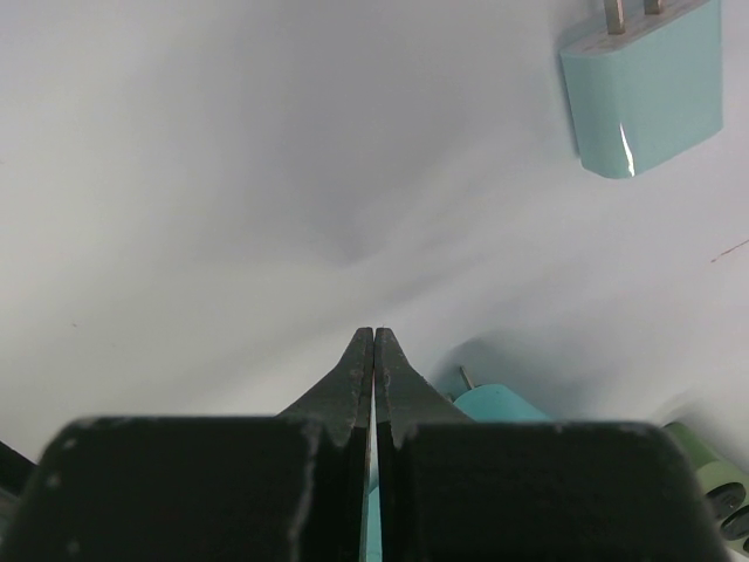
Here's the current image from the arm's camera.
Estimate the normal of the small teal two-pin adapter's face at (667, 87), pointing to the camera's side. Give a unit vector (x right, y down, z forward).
(0.21, 0.41, -0.89)
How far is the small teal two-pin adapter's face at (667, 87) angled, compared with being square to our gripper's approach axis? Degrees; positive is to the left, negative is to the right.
-14
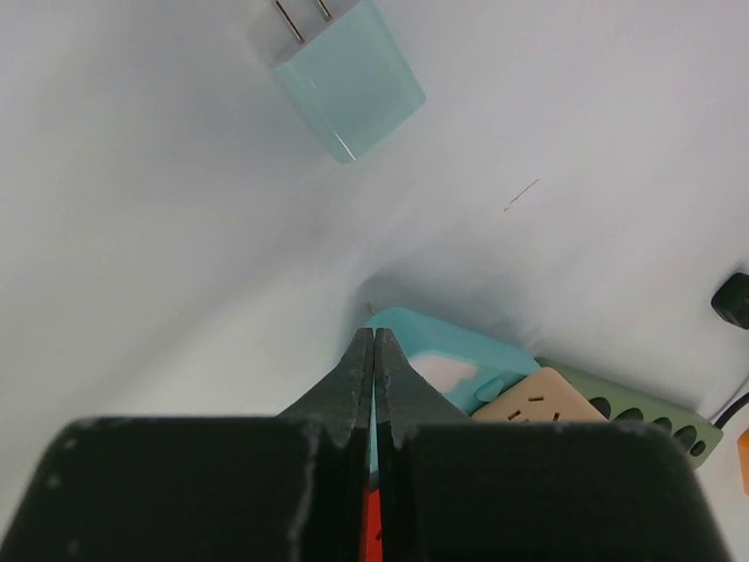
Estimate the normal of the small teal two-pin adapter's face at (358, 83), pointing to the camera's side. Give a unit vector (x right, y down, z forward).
(0.35, 0.35, -0.87)
